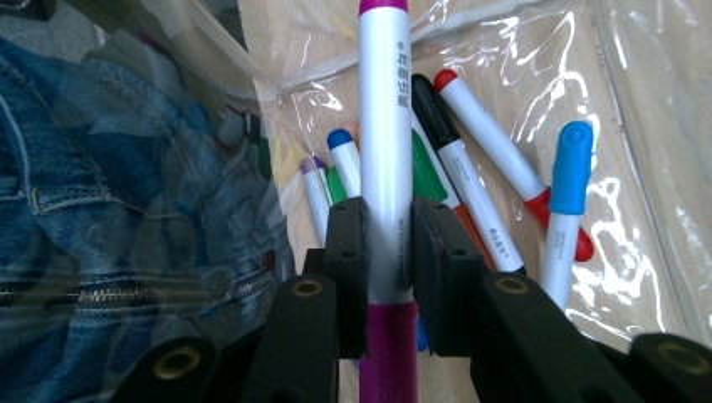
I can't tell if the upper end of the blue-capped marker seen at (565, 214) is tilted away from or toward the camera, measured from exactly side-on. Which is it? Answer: Toward.
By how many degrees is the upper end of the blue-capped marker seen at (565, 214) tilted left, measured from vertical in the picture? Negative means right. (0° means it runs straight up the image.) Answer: -8
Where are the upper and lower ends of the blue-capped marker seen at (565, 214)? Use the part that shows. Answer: (578, 121) and (553, 306)
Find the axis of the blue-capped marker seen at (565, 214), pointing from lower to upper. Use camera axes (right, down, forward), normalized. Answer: (0.04, -0.99, -0.16)
